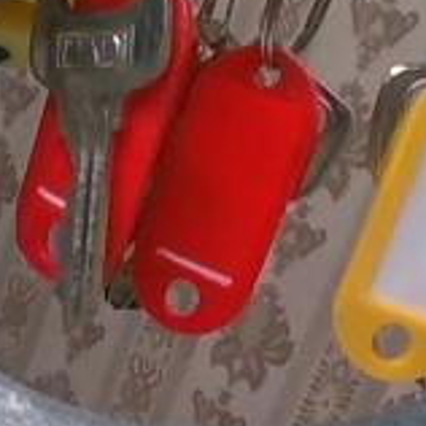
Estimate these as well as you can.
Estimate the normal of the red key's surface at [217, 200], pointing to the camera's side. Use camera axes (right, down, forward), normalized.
x=-0.09, y=0.21, z=-0.97
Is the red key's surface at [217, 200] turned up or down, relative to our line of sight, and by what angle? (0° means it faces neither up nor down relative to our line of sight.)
11° down.
